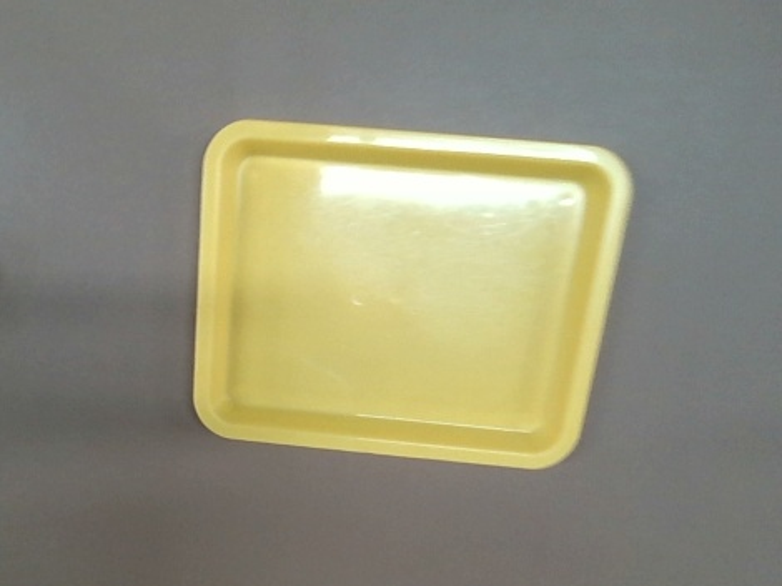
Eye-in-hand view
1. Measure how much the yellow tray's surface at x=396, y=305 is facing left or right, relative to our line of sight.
5° right
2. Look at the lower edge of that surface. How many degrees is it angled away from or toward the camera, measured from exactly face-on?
8° away
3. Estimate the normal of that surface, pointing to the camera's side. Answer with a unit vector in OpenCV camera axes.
(0.07, 0.11, -0.99)
